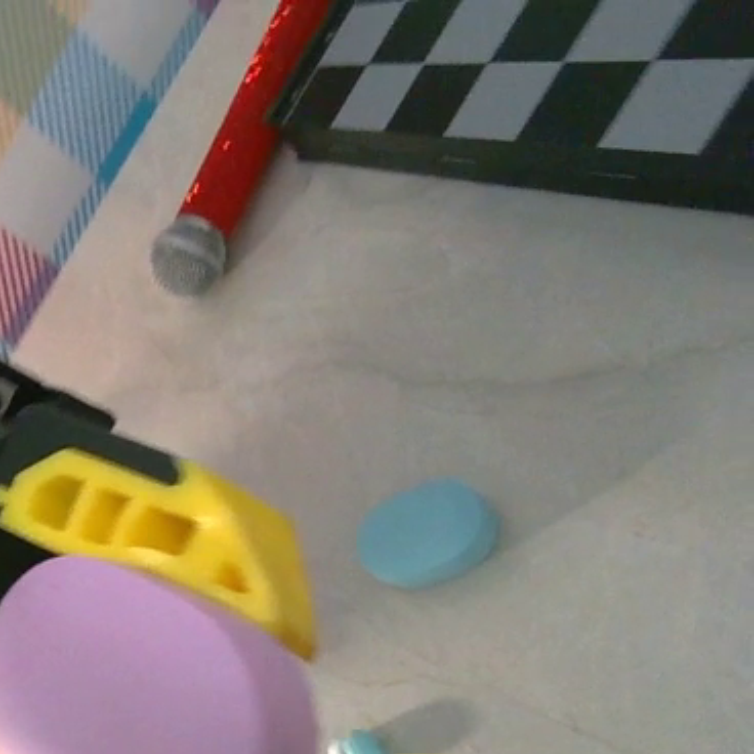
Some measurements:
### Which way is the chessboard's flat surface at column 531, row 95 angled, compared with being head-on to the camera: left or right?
left

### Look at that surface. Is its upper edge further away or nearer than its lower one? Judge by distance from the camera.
further away

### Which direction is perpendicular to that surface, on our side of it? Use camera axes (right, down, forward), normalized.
x=-0.47, y=-0.44, z=-0.77

